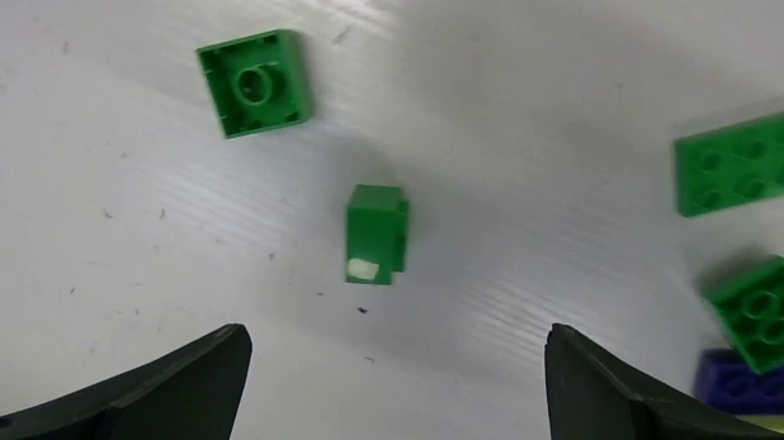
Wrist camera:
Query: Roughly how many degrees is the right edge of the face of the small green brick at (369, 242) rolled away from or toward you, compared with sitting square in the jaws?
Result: 2 degrees toward me
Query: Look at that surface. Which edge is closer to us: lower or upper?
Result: the upper edge
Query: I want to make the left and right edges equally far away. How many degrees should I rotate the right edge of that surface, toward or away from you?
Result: turn it 6 degrees away from me
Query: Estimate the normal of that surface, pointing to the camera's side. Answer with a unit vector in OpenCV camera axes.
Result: (-0.06, 0.34, -0.94)
